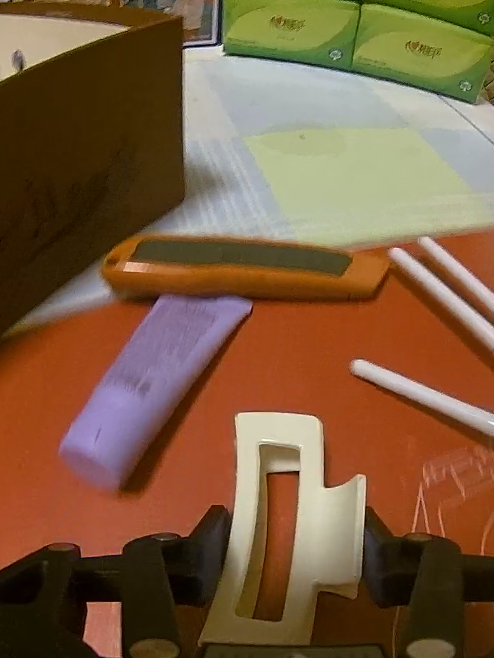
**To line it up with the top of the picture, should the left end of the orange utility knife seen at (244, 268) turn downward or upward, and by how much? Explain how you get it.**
Ends: left (101, 264); right (387, 280)
Result: turn it 3° downward

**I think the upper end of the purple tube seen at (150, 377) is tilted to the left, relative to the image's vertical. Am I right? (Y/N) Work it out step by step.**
Ends: upper (225, 281); lower (81, 477)
Result: N

